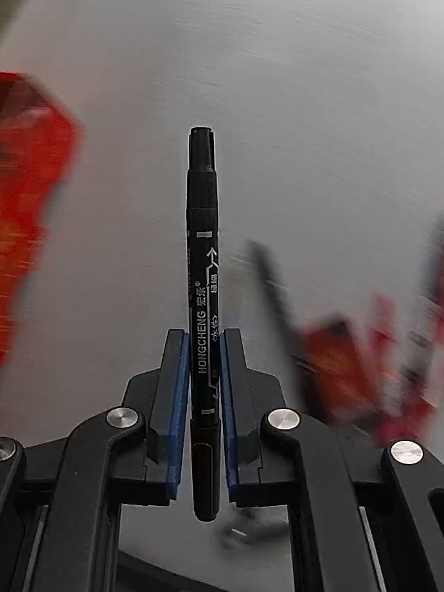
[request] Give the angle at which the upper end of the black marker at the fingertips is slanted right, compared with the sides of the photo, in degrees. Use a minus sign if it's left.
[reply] -1
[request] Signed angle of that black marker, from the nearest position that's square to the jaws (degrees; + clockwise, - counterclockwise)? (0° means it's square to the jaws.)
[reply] -2
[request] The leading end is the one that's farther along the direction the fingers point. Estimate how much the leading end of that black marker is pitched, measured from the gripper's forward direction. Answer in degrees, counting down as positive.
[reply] -72
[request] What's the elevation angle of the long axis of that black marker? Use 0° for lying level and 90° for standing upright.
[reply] 8°
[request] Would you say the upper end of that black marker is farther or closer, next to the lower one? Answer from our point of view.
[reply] closer
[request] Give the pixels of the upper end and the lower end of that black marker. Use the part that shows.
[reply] (200,127) and (210,520)
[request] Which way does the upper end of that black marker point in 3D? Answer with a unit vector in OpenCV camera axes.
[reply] x=-0.02, y=-0.99, z=-0.10
